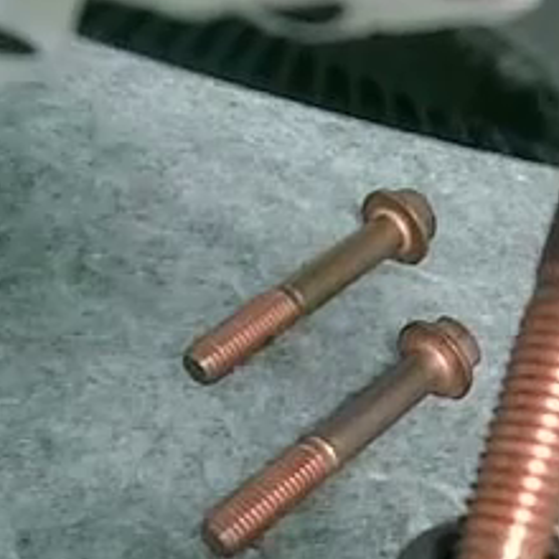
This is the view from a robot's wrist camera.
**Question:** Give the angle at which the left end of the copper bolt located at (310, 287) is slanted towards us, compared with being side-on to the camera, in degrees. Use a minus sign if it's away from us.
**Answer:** 35

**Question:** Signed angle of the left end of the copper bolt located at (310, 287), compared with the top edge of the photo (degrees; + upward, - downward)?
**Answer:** -35

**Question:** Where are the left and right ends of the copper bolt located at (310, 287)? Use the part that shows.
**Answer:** (187, 372) and (429, 203)

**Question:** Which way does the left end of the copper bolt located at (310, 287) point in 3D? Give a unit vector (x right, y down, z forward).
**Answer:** x=-0.69, y=0.48, z=-0.55

